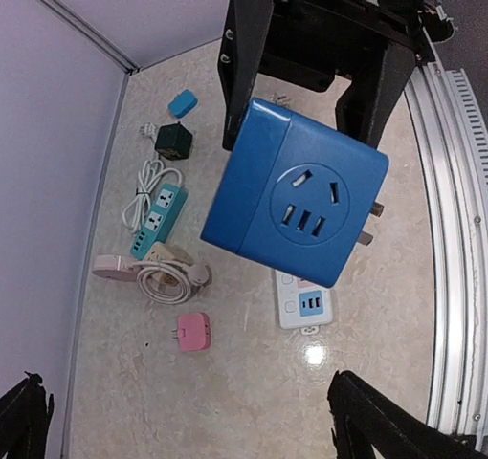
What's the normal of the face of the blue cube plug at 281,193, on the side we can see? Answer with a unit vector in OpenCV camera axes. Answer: x=0.02, y=0.28, z=-0.96
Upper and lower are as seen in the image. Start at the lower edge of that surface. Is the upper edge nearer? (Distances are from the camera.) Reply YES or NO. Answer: YES
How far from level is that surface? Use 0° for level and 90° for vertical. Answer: 42 degrees
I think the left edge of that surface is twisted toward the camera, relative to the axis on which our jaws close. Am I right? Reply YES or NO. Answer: NO
